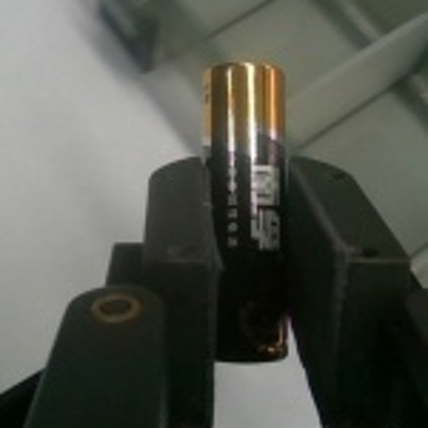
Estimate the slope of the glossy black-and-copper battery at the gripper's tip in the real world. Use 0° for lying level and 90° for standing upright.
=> 17 degrees
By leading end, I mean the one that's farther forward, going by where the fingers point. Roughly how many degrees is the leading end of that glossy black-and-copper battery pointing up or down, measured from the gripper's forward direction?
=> 70 degrees up
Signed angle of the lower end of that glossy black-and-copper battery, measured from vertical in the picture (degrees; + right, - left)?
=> 2
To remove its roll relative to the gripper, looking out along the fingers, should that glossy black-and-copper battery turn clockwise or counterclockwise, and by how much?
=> Turn it 3 degrees clockwise
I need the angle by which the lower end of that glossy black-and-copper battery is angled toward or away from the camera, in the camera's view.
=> 1 degree away
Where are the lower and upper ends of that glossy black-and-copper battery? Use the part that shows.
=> column 254, row 361 and column 242, row 63
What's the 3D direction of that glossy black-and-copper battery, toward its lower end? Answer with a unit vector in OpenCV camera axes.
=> x=0.04, y=1.00, z=0.02
